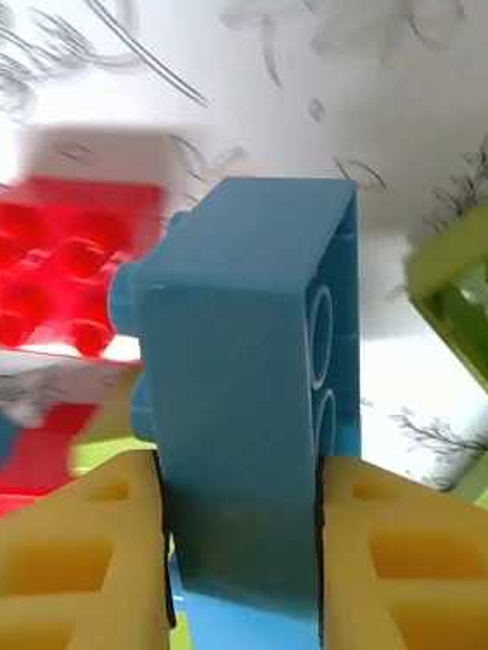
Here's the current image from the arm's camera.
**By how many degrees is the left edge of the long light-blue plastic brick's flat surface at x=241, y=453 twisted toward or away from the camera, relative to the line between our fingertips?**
Away from the camera by 14°

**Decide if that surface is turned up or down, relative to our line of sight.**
Down

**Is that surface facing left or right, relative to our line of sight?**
Left

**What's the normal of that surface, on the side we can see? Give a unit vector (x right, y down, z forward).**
(-0.23, 0.50, -0.84)

